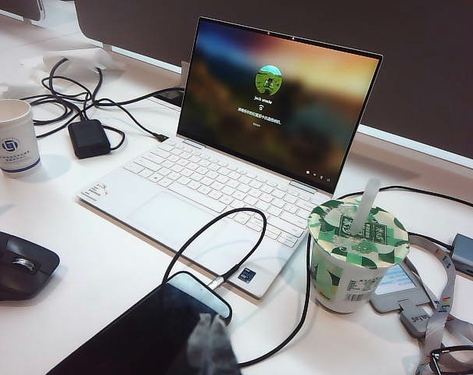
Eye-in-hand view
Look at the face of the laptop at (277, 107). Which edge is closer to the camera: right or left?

The right edge

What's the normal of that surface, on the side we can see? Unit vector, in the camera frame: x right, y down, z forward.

[-0.50, 0.18, -0.85]

